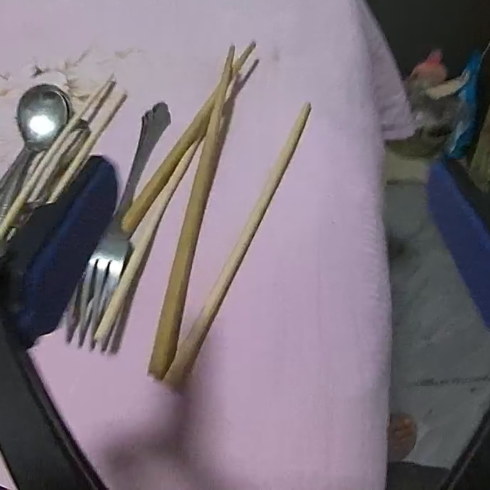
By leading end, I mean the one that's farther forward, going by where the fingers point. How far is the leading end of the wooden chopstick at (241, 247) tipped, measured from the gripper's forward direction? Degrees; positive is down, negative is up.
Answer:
-15
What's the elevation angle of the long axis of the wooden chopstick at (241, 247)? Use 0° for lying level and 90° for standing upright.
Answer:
1 degree
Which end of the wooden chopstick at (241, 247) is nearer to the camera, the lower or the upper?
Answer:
lower
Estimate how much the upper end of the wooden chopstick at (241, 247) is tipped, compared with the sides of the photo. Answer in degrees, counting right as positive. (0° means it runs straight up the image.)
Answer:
26
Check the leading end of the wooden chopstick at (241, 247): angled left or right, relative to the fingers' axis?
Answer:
right
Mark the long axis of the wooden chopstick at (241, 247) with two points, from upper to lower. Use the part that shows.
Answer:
(309, 104) and (169, 385)
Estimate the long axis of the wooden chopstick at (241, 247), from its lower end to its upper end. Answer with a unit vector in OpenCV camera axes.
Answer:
(0.37, -0.78, 0.50)
